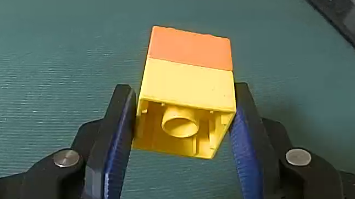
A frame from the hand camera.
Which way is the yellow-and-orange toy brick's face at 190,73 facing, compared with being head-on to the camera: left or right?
Right.
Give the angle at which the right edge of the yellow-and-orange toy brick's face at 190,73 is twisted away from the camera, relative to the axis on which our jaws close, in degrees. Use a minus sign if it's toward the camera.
7
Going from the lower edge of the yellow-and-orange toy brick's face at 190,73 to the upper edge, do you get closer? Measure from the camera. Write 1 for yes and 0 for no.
0
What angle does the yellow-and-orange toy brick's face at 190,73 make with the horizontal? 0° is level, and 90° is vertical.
5 degrees.
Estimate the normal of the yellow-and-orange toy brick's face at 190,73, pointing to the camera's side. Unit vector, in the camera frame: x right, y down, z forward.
(0.13, -0.59, -0.80)
